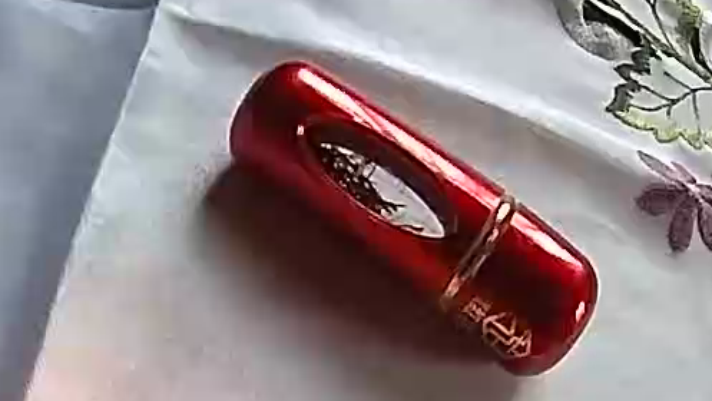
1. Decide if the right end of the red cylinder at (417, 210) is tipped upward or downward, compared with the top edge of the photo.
Down.
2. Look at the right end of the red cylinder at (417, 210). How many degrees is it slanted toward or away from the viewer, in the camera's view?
Toward by 5 degrees.
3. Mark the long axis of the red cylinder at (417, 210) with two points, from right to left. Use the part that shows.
(579, 335) and (246, 95)
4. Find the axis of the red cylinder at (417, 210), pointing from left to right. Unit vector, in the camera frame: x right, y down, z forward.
(0.82, 0.56, -0.14)
